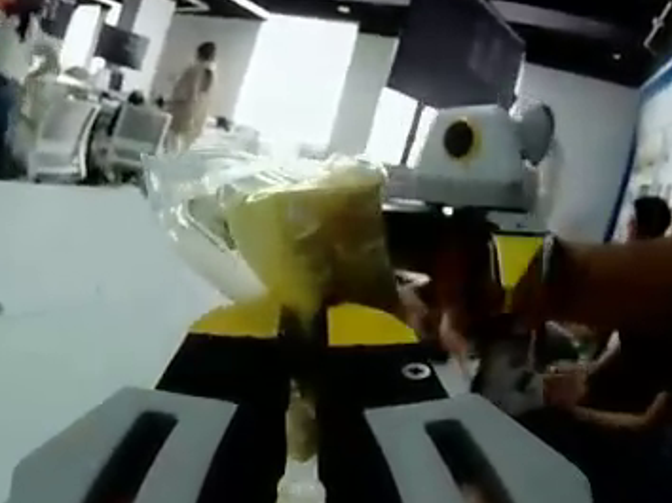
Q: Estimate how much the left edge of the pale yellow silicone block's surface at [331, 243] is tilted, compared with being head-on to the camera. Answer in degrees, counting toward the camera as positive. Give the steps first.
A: Normal (right, down, forward): [0.51, -0.03, -0.86]
Result: 30
